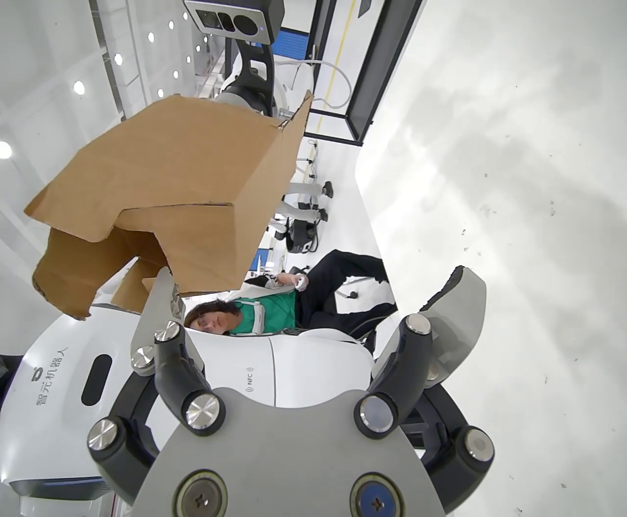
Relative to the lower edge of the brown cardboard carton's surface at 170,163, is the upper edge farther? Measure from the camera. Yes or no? Yes
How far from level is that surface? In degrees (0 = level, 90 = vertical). 89 degrees
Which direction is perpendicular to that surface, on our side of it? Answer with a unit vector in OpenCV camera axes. [0.20, -0.52, -0.83]
